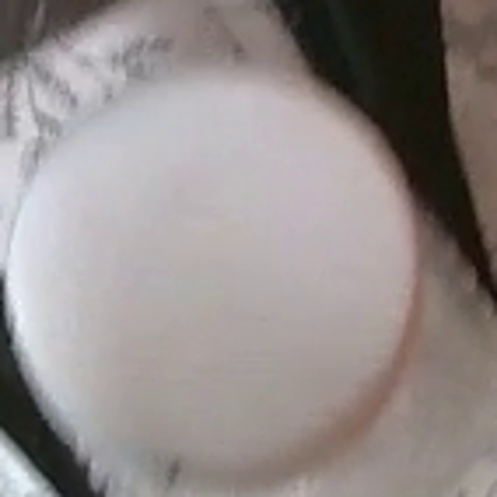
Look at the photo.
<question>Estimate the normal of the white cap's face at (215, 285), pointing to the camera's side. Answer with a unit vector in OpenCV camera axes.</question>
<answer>x=0.00, y=-0.14, z=-0.99</answer>
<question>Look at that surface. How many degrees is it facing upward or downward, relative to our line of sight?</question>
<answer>Upward by 7 degrees</answer>
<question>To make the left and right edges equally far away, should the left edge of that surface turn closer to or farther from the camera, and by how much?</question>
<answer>Turn it closer to the camera by 1 degree</answer>
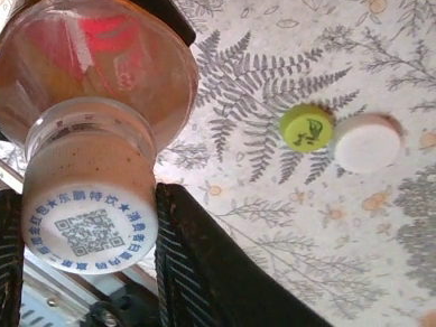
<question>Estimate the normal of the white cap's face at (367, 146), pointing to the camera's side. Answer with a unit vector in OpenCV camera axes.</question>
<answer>x=0.16, y=0.61, z=-0.78</answer>
